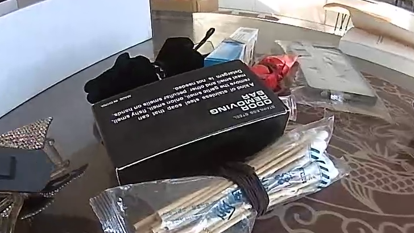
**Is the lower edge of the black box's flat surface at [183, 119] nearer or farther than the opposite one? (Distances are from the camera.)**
Nearer.

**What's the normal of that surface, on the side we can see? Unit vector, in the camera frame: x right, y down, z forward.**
(-0.03, -0.73, -0.69)

